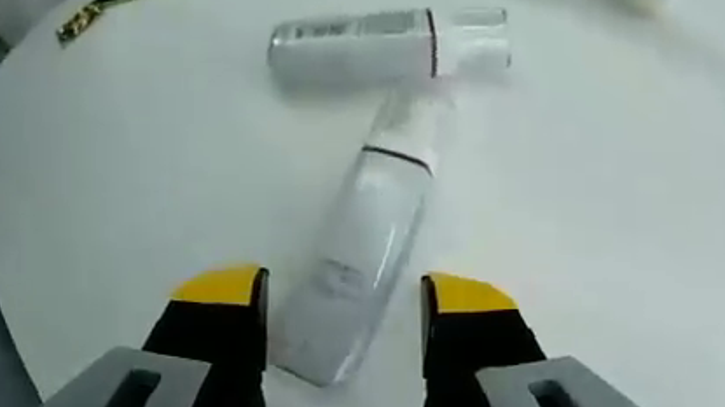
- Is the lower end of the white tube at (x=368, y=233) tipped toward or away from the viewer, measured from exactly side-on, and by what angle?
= Toward by 21°.
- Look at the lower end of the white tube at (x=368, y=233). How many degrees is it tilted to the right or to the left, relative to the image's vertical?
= Left by 21°.
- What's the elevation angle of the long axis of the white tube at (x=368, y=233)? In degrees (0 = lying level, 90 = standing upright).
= 1°.
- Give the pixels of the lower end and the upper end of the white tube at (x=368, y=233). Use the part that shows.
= (x=306, y=380) and (x=423, y=80)
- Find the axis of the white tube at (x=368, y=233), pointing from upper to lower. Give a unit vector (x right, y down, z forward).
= (-0.34, 0.87, -0.36)
